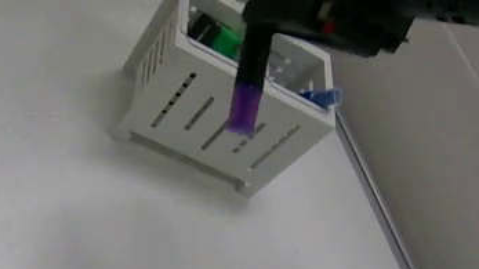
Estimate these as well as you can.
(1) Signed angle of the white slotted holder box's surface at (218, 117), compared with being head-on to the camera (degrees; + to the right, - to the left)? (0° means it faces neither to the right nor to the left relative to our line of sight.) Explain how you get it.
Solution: Normal (right, down, forward): [0.02, 0.70, -0.71]
Result: 0
